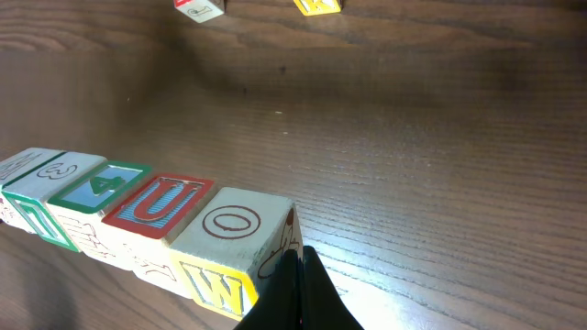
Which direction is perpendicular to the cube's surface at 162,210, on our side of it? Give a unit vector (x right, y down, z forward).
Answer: (-0.14, -0.84, -0.53)
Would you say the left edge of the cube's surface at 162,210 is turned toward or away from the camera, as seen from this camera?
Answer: away
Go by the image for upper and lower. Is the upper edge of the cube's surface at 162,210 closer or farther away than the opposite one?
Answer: farther away
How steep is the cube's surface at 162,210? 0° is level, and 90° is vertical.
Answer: 57 degrees
